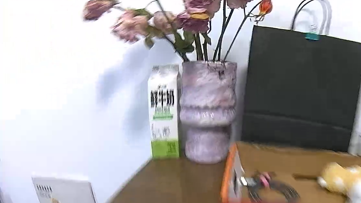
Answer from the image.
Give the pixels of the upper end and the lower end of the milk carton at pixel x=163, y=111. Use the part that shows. x=162, y=64 and x=165, y=157
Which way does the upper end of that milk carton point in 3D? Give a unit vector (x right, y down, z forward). x=-0.03, y=-0.99, z=-0.15
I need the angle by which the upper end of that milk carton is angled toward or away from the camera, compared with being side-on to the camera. 11° toward
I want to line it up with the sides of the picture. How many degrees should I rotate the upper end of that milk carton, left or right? turn it 2° right
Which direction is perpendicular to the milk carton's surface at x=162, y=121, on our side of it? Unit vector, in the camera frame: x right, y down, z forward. x=-0.18, y=0.16, z=-0.97
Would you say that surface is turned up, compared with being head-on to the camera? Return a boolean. false
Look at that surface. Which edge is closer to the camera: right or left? right
